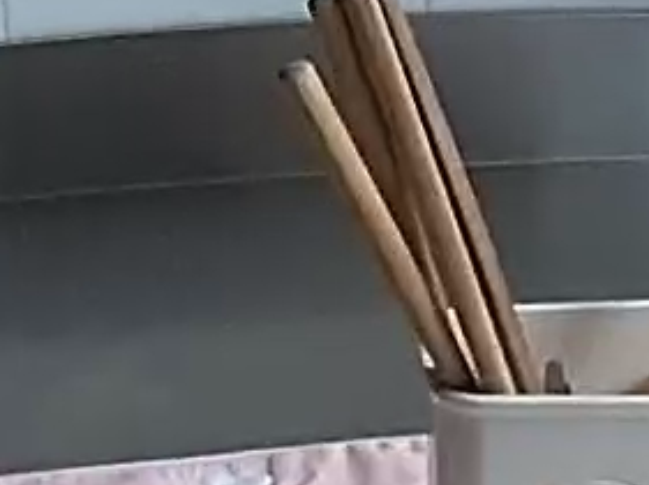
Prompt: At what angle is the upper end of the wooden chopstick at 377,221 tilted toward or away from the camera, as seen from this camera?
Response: 34 degrees toward

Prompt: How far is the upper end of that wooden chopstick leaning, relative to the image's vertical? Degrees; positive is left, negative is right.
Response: 26

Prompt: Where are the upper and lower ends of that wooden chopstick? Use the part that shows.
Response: 296,62 and 456,382

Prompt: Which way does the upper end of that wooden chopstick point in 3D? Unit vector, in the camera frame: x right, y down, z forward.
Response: x=-0.39, y=-0.74, z=-0.54

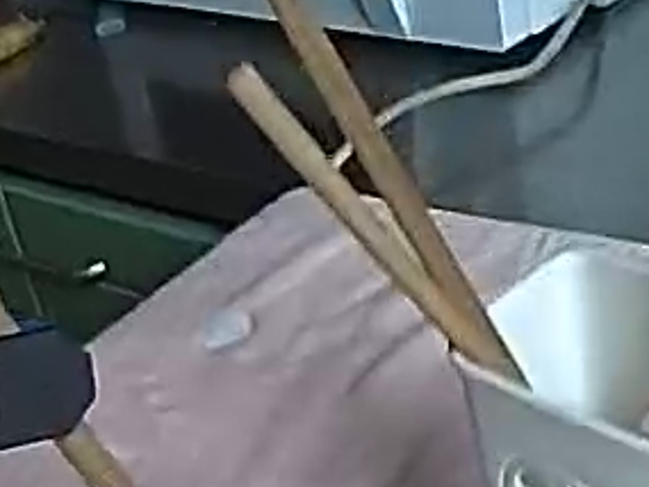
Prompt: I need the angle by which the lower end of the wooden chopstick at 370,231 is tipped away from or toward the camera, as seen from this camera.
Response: 16 degrees away

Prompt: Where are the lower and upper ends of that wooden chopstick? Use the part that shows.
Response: 514,388 and 229,70

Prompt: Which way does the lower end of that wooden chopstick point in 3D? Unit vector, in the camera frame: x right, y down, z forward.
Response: x=0.66, y=0.71, z=0.25

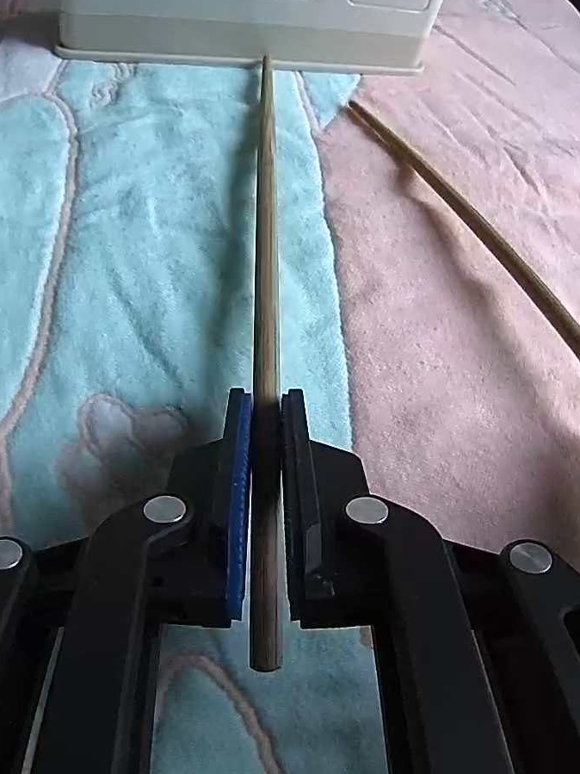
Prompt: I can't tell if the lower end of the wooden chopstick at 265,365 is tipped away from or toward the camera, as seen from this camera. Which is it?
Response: toward

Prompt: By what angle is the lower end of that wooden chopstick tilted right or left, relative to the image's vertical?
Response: 0 degrees

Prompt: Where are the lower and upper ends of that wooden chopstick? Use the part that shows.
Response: 266,671 and 265,55

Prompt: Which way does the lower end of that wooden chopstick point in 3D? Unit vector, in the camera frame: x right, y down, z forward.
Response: x=0.03, y=0.87, z=-0.49

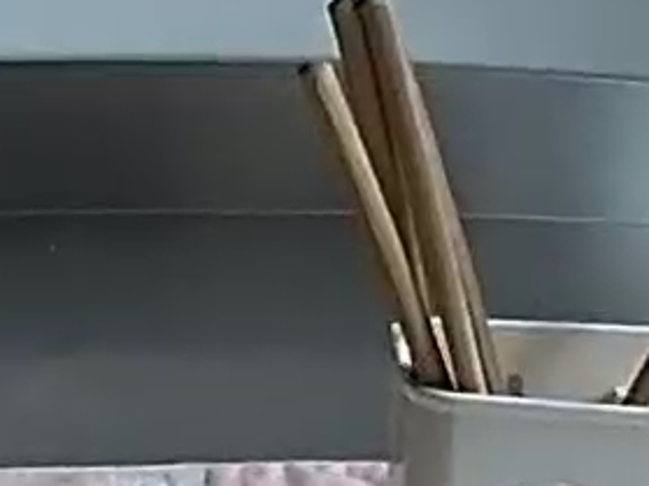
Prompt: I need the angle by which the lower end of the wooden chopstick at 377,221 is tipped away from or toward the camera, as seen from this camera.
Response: 29 degrees away

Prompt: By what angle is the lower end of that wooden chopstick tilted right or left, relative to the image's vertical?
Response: 20 degrees right

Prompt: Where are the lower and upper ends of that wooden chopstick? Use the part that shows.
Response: 436,383 and 316,60

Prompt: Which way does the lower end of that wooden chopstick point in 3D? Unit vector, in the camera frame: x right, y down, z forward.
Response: x=0.32, y=0.82, z=0.47

